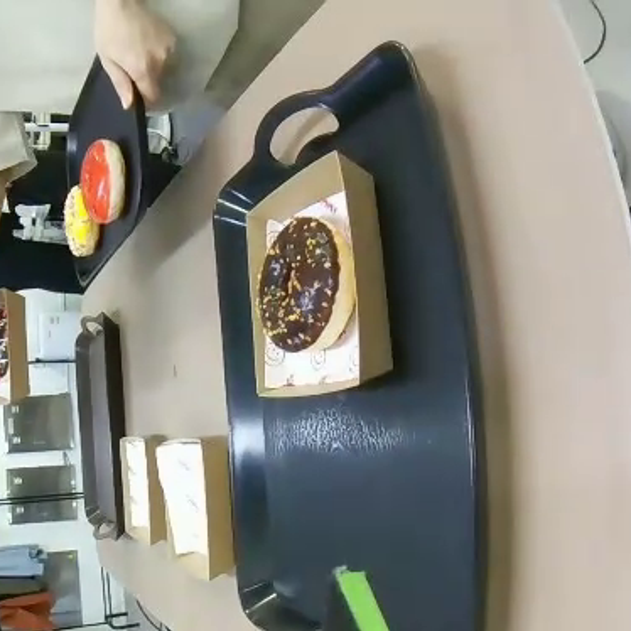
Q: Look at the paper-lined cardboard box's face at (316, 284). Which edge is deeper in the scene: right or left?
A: left
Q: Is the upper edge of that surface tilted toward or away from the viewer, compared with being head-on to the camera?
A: away
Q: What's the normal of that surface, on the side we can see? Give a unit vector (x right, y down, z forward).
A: (-0.78, -0.08, -0.63)
